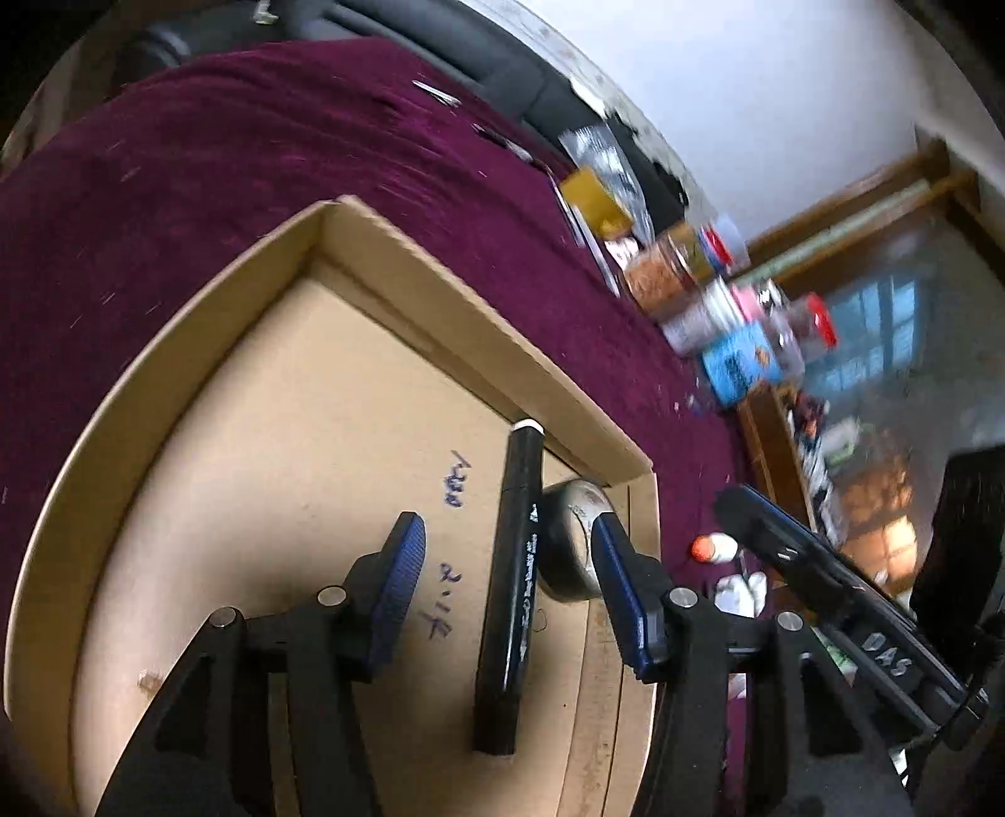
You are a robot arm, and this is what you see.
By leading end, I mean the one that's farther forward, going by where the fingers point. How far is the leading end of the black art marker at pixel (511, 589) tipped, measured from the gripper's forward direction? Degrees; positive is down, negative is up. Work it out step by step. Ends: upper (527, 419); lower (492, 754)
Axis, lower to upper (right, down, forward): x=0.11, y=-0.80, z=0.59
Fingers: x=-0.01, y=-0.23, z=0.97
Result: -40
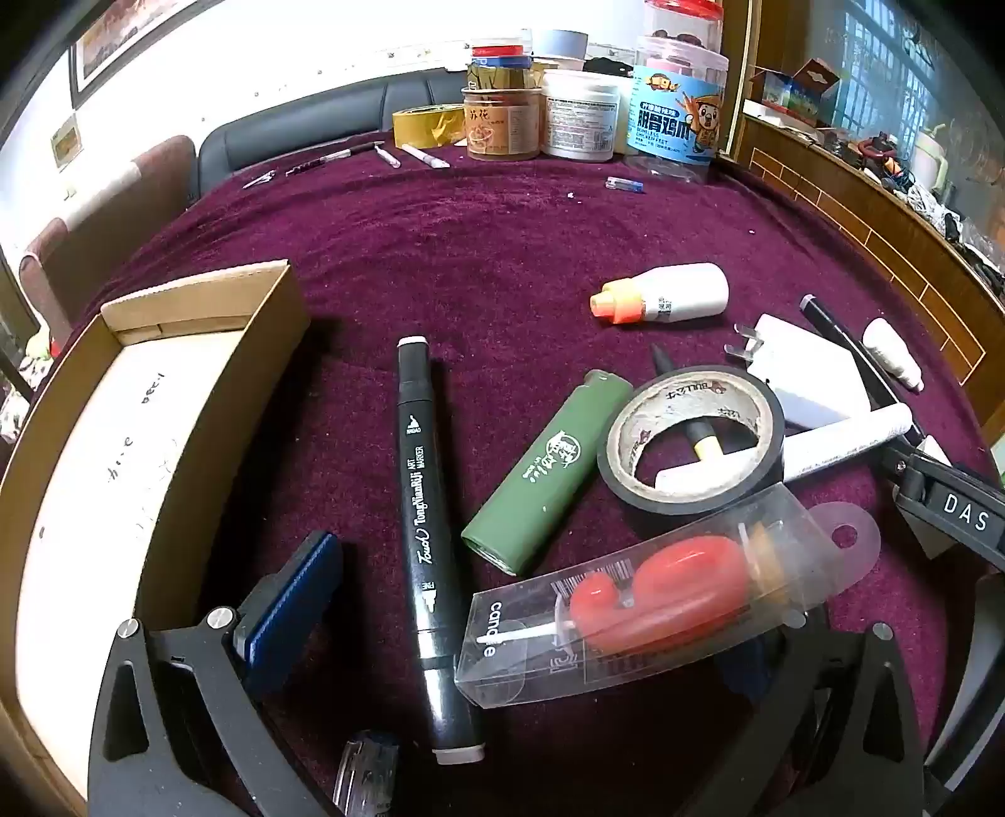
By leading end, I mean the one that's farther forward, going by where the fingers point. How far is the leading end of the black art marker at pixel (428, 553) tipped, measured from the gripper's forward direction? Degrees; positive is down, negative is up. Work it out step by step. Ends: upper (414, 336); lower (462, 763)
Axis, lower to upper (right, down, forward): x=-0.17, y=-0.80, z=0.57
Fingers: x=-0.01, y=-0.23, z=0.97
Result: -42
